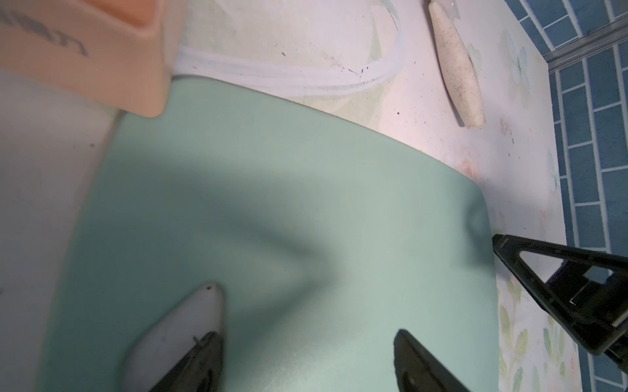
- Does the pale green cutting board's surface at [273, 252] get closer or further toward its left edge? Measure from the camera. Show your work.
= Normal (right, down, forward): [0.54, -0.12, -0.83]
Result: Closer
